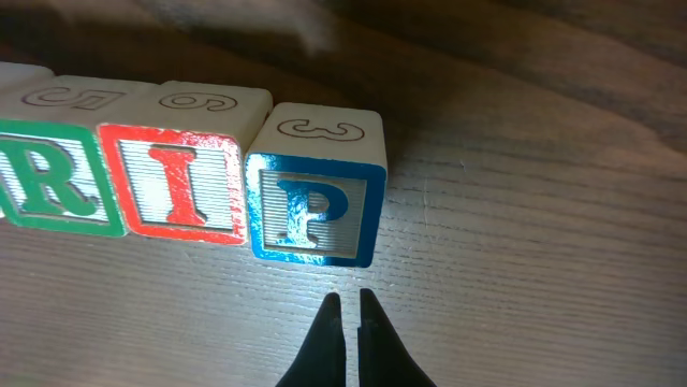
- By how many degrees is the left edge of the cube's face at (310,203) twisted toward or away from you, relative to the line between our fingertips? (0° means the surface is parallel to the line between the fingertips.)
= Away by 1 deg
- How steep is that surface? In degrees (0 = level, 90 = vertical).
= 2 deg
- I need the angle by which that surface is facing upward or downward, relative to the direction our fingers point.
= Down by 6 deg
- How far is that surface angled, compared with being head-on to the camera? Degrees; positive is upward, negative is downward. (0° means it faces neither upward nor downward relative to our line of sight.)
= -33
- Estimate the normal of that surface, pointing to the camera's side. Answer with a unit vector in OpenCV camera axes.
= [-0.03, 0.52, -0.86]
